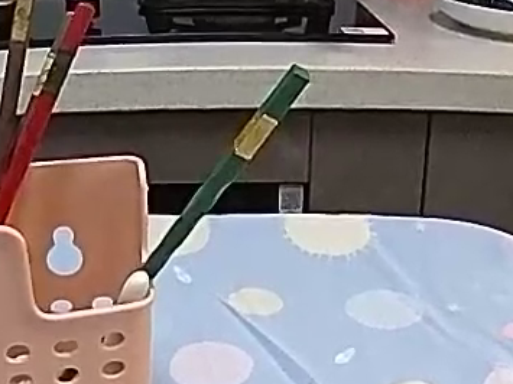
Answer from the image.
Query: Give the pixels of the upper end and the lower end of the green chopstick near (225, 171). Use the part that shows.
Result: (304, 69) and (145, 274)
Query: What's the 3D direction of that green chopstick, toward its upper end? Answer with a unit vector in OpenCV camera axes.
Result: (0.56, -0.69, -0.46)
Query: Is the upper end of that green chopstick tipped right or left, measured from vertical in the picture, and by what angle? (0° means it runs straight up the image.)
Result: 38° right.
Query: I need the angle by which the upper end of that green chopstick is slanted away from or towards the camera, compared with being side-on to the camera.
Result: 28° towards.
